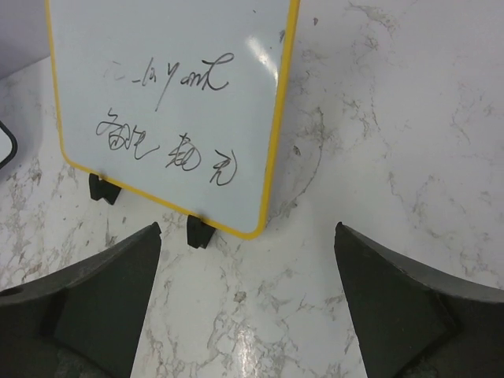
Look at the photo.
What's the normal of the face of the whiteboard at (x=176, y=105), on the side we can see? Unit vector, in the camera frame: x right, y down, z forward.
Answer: (-0.50, 0.24, -0.83)
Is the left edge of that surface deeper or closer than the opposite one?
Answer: deeper
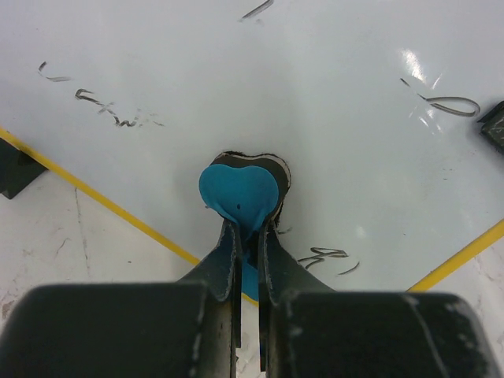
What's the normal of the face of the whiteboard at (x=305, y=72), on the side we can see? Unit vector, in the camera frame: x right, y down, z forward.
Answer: (-0.25, 0.29, -0.92)
